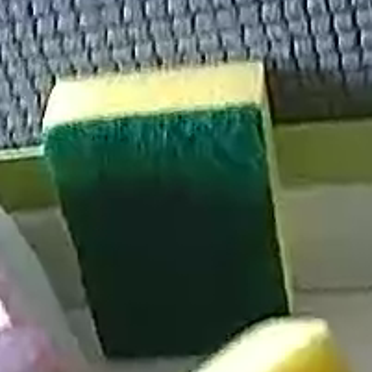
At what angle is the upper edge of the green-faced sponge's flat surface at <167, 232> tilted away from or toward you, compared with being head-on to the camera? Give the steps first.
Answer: Normal (right, down, forward): [-0.09, 0.56, -0.82]
Result: 37° toward
